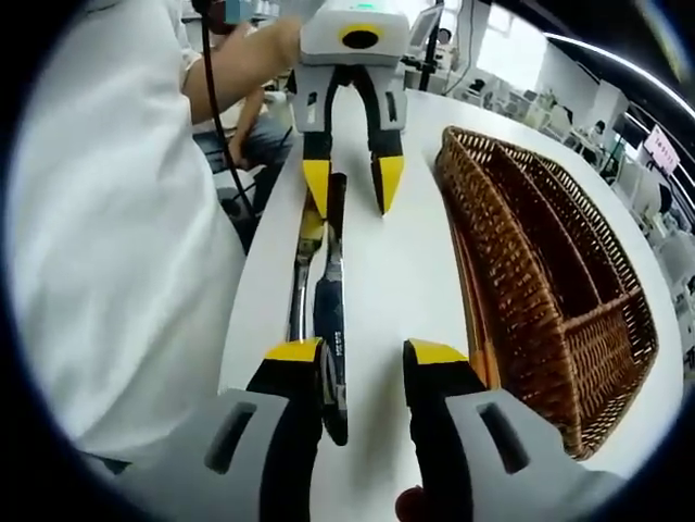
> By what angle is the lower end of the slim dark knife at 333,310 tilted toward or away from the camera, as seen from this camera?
toward by 33 degrees
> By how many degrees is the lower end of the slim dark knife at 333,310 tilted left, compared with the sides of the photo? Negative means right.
-1
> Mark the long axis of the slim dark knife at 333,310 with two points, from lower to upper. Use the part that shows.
338,445 and 335,173
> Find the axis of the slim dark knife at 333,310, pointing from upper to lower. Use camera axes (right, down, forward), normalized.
[0.03, 0.82, -0.57]
